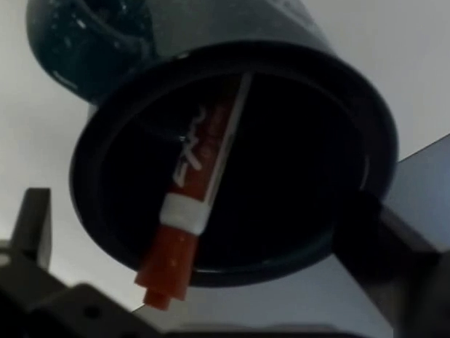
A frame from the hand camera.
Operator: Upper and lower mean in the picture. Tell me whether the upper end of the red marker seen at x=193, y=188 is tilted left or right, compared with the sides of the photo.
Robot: Right
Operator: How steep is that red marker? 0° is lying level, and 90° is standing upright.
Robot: 46 deg
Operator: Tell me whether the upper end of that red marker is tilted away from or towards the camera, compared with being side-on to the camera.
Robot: Away from the camera
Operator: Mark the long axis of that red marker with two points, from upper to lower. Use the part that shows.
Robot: x=233, y=69 and x=154, y=308
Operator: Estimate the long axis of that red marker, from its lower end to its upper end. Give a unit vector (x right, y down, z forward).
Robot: (0.30, -0.93, 0.21)
